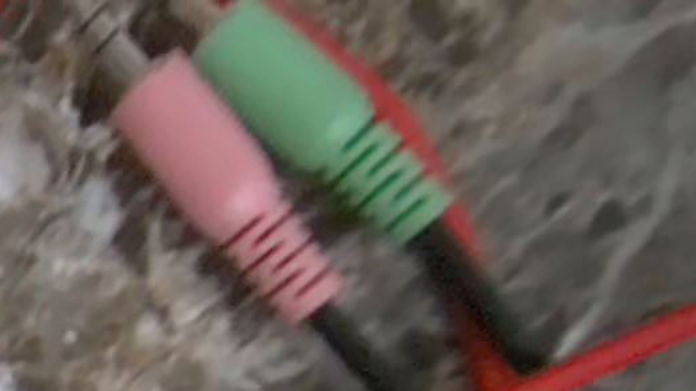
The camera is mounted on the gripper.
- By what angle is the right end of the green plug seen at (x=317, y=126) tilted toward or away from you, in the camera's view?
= 2 degrees away from me
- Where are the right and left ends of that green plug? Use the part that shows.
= (x=431, y=224) and (x=208, y=31)
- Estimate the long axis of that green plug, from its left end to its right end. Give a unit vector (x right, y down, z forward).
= (0.71, 0.70, 0.08)
